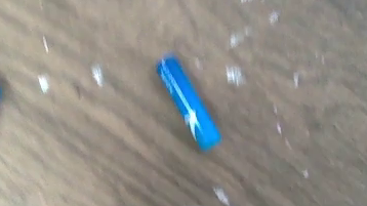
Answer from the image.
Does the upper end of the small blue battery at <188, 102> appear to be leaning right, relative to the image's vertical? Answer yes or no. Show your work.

Ends: upper <163, 57>; lower <212, 147>
Result: no

